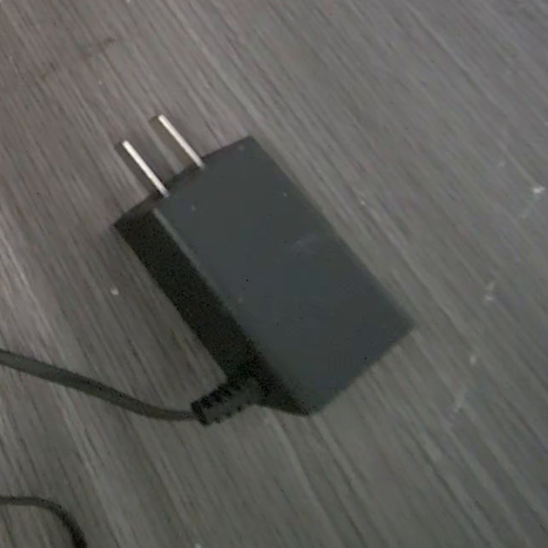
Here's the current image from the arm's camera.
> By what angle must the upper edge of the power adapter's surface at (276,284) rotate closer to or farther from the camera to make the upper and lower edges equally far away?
Turn it closer to the camera by 7°
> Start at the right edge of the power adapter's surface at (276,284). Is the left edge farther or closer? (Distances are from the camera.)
Closer
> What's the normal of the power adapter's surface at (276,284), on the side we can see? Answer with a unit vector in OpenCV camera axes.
(0.55, -0.11, -0.83)
